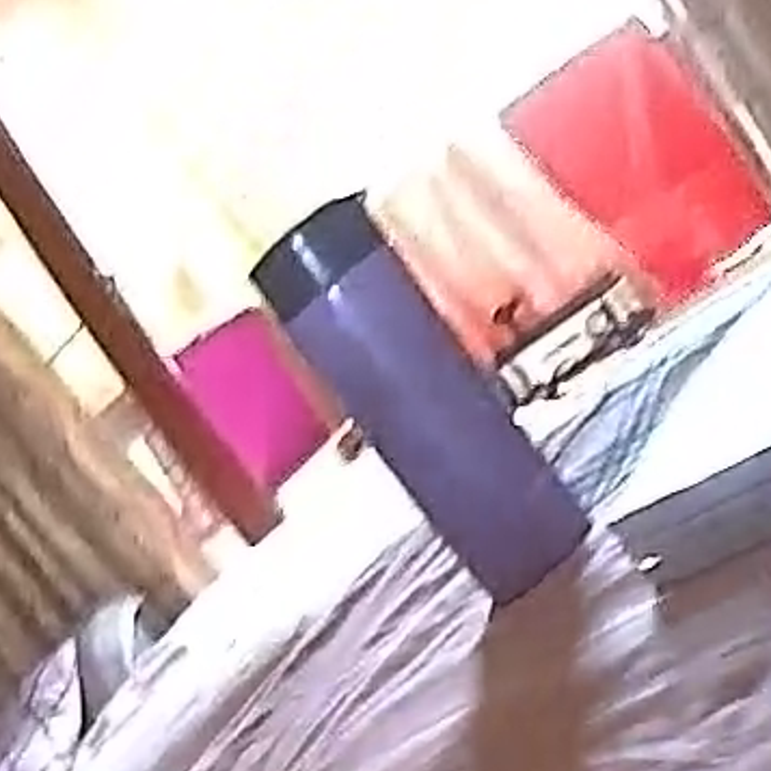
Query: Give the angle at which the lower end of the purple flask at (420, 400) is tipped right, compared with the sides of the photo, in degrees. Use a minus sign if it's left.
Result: 36
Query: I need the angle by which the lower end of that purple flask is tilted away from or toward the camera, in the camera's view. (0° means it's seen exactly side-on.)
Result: 5 degrees away from the camera.
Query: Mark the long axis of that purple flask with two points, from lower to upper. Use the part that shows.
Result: (550, 572) and (298, 224)
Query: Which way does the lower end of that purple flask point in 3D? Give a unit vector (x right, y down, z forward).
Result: [0.61, 0.79, 0.06]
